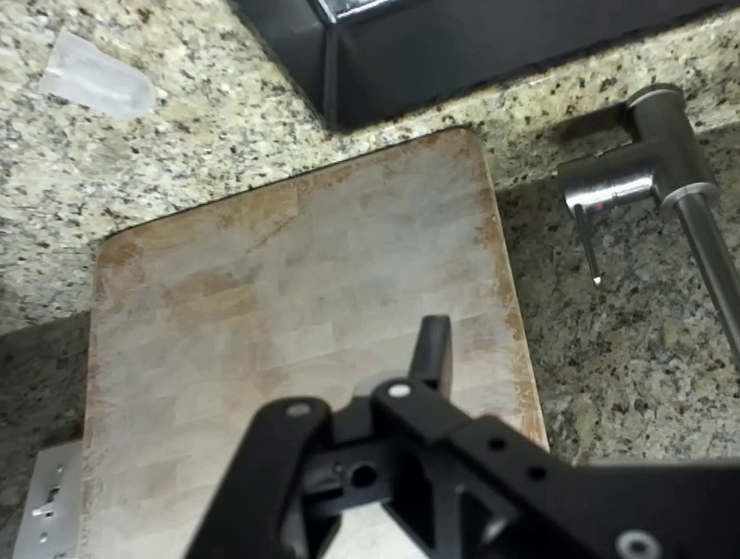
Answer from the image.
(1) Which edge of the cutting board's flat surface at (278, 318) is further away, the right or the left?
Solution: Left
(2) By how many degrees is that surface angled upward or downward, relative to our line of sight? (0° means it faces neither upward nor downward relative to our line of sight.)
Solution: Up by 17 degrees
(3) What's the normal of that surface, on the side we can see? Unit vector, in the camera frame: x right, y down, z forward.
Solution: [-0.44, -0.30, -0.85]
